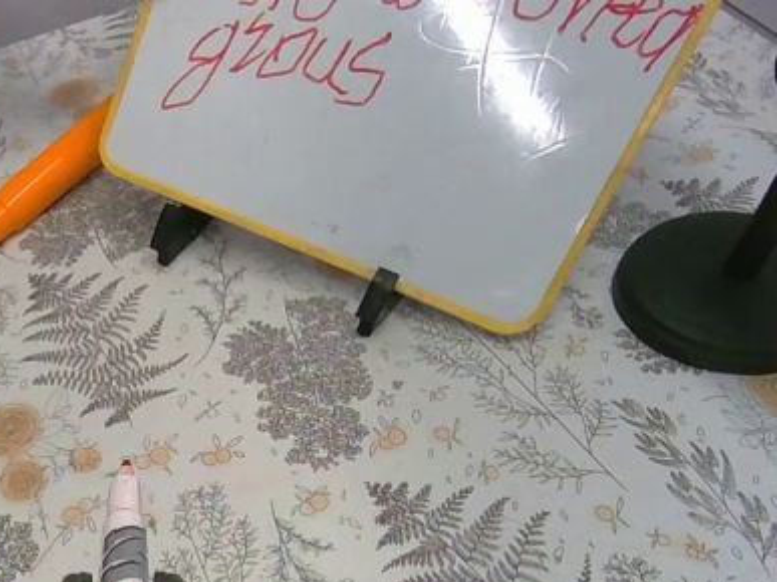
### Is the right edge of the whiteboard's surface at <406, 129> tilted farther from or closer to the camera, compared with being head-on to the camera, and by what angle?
Closer to the camera by 5°.

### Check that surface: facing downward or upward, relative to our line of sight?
Upward.

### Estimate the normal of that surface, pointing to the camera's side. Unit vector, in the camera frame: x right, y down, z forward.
x=-0.09, y=-0.17, z=-0.98

